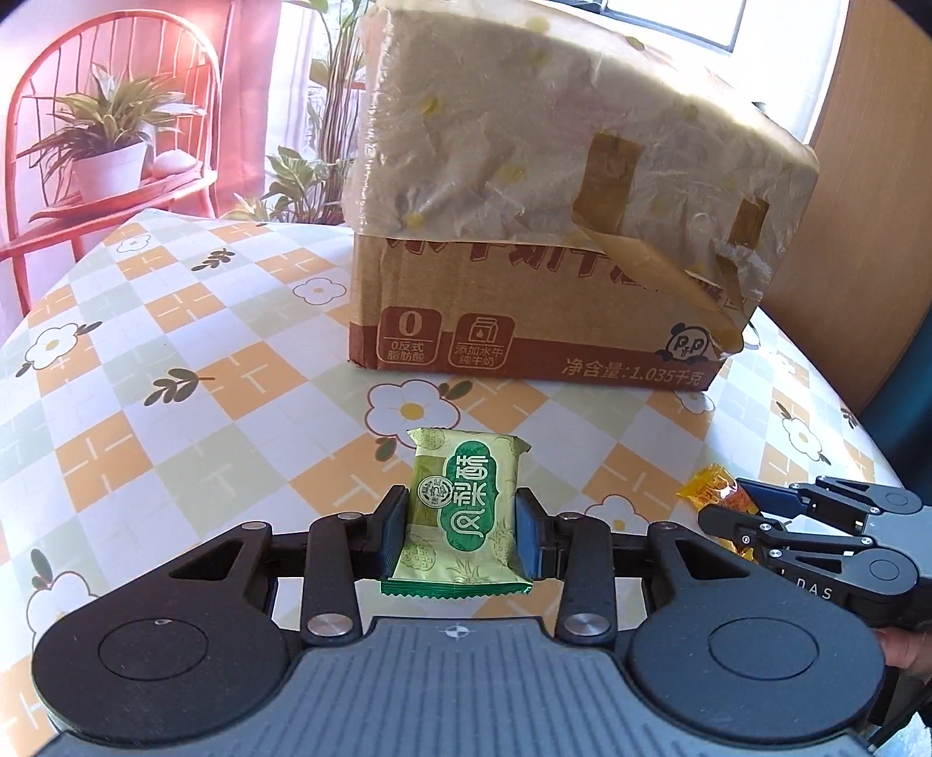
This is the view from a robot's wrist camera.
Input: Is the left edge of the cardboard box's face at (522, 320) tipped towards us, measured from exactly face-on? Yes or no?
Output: yes
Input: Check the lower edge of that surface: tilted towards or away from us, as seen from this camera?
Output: away from us
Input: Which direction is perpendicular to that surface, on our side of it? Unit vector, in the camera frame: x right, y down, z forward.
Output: [0.13, 0.67, -0.73]
